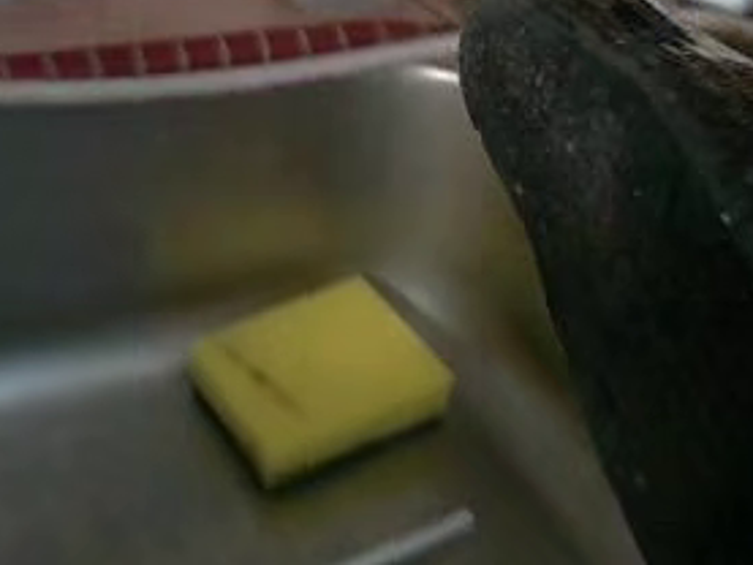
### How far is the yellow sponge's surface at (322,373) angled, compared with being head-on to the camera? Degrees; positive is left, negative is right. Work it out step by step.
Normal (right, down, forward): (0.18, -0.65, -0.74)
Result: -11

